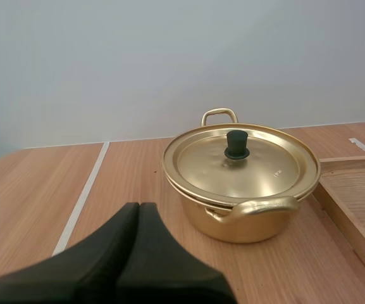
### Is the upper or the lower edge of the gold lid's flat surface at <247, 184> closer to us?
the lower edge

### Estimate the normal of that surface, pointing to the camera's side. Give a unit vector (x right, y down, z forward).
[-0.05, -0.87, -0.50]

